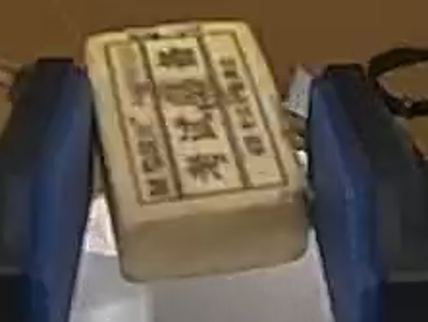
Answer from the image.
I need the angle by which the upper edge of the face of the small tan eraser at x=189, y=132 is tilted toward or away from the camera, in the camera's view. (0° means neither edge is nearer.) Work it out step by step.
Normal (right, down, forward): (-0.05, -0.74, -0.68)
Result: Away from the camera by 49 degrees.
